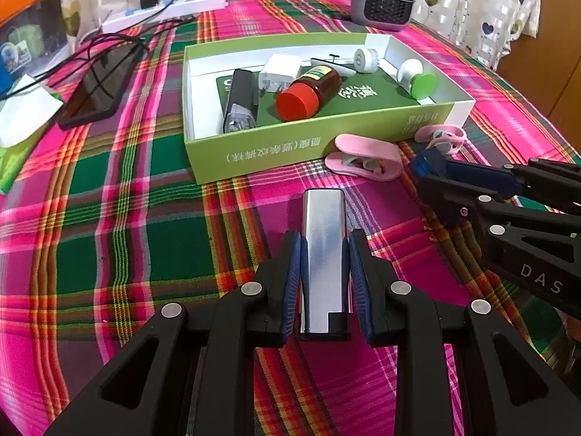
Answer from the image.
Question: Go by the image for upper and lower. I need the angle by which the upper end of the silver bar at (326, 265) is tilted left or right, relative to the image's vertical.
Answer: 2° left.

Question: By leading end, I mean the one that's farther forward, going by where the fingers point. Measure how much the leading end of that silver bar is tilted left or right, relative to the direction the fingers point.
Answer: 2° left.

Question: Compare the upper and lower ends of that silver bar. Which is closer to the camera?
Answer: The lower end.

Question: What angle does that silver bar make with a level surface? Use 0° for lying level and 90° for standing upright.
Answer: 1°.

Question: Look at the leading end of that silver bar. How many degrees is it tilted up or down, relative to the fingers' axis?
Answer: 34° up.

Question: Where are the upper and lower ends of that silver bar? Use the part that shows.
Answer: (323, 188) and (329, 340)

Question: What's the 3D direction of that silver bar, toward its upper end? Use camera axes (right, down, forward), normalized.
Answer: x=0.04, y=-0.87, z=0.50

